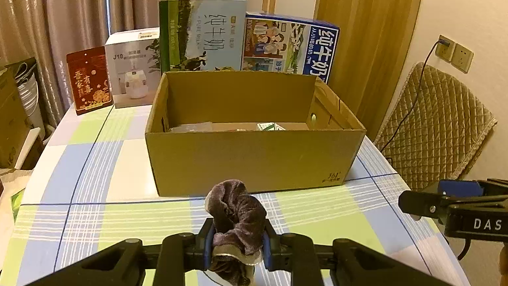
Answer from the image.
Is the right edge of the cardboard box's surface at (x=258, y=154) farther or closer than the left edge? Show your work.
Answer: Normal (right, down, forward): x=0.18, y=0.63, z=-0.75
Result: farther
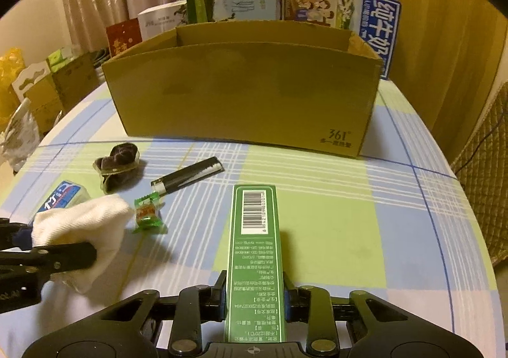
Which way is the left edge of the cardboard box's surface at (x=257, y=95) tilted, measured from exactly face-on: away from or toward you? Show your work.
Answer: Normal (right, down, forward): x=-0.22, y=0.71, z=-0.67
Result: away
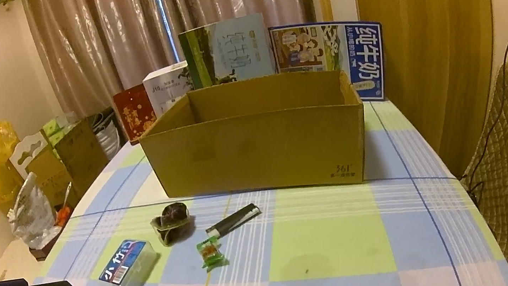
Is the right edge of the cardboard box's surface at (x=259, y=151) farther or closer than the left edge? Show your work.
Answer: Normal (right, down, forward): x=-0.15, y=0.49, z=-0.86
Result: closer
